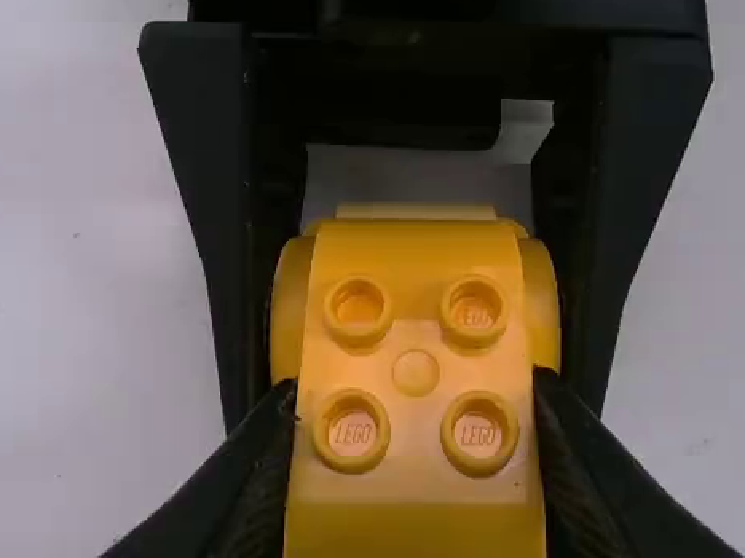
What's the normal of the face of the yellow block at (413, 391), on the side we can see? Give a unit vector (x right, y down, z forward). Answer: [-0.08, -0.42, -0.90]
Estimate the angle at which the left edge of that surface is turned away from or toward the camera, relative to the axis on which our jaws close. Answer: Away from the camera by 1 deg.
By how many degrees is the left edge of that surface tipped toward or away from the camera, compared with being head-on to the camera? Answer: Away from the camera by 2 deg.
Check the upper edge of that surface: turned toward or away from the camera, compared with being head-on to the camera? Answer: Away from the camera.
